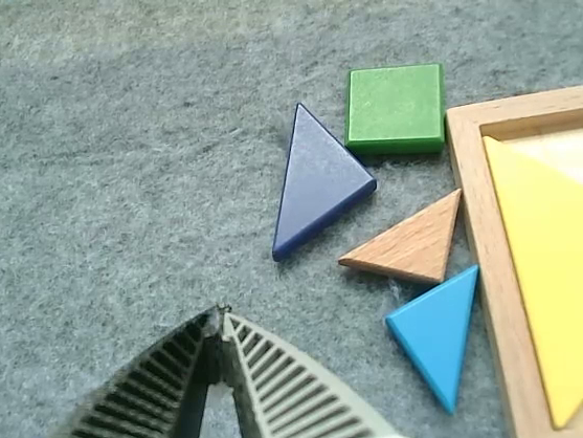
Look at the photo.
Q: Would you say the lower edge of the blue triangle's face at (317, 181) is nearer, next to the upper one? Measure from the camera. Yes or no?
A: Yes
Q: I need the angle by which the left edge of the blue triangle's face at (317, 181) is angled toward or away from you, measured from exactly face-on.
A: 7 degrees away from me
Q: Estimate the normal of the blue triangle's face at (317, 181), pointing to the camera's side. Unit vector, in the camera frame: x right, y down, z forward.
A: (-0.16, -0.39, -0.91)
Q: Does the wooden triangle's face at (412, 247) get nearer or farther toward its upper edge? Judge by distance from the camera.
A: Farther
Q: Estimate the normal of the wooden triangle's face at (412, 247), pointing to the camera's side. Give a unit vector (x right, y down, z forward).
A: (-0.16, -0.39, -0.90)
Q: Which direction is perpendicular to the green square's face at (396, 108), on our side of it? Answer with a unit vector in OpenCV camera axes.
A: (-0.17, -0.39, -0.90)
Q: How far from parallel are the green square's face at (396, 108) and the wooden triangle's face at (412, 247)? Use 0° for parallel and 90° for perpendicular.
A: 1 degree
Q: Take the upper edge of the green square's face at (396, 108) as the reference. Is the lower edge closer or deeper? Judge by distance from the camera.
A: Closer
